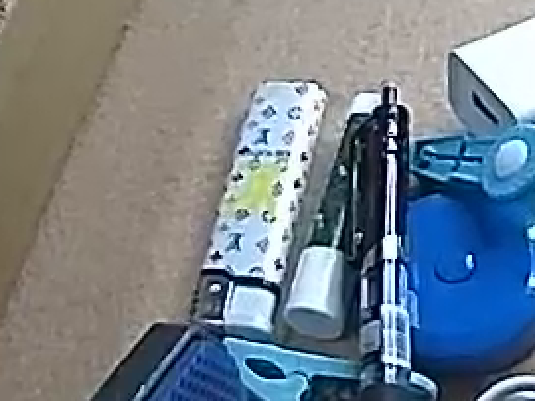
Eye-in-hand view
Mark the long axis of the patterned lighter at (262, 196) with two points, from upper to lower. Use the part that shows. (297, 75) and (230, 317)
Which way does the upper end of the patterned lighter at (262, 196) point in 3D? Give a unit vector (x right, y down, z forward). [0.23, -0.80, 0.55]
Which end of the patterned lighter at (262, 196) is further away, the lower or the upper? Upper
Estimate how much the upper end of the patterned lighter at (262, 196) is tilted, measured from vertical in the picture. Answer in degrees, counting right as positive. 15
